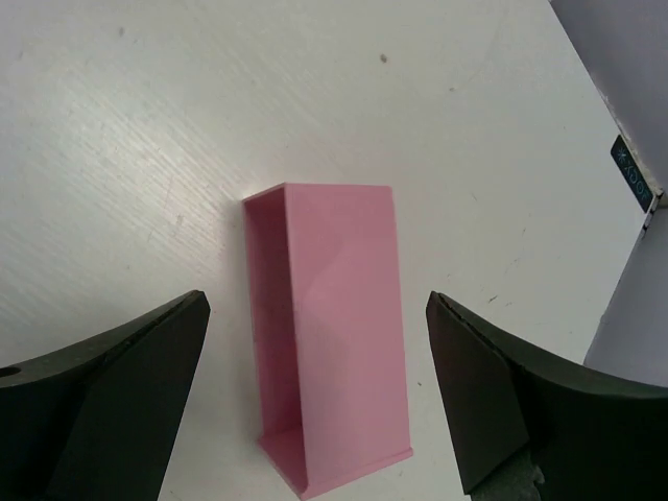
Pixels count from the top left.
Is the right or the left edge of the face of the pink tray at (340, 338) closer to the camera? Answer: The left edge.
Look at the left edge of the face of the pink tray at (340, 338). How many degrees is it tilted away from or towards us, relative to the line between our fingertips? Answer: 29 degrees towards us.
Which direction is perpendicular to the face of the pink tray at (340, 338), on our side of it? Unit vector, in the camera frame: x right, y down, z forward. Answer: [0.49, -0.01, -0.87]
